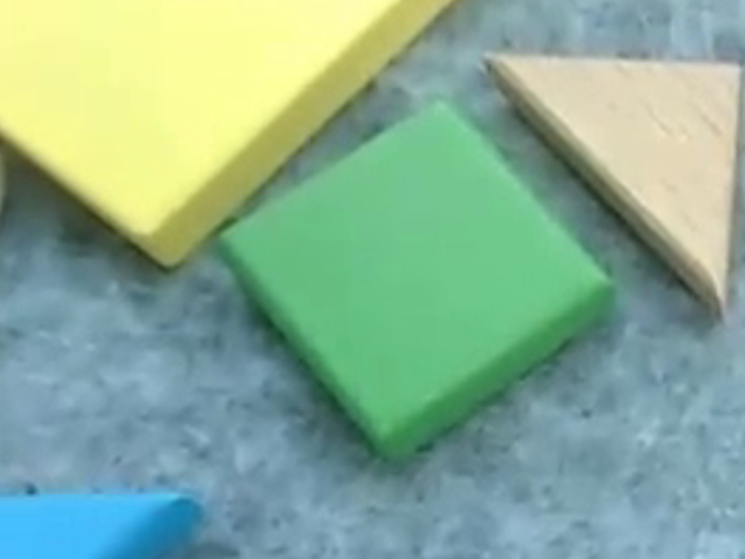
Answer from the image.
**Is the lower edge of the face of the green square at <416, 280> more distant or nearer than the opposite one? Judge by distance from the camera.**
nearer

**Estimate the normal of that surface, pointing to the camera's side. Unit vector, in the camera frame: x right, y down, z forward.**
(-0.25, -0.44, -0.86)

